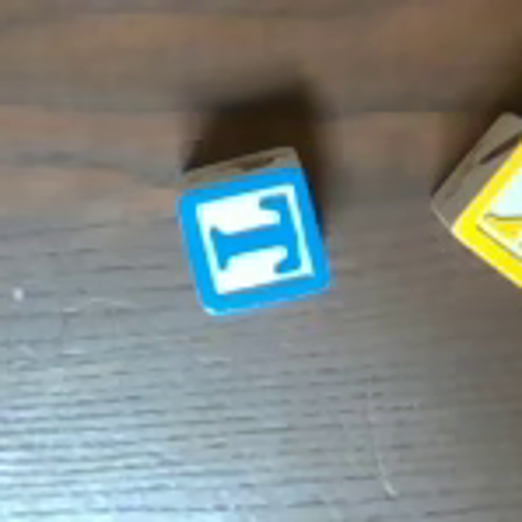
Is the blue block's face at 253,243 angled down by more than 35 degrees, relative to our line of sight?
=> No
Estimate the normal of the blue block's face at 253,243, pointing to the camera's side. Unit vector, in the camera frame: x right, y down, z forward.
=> x=0.03, y=0.26, z=-0.97
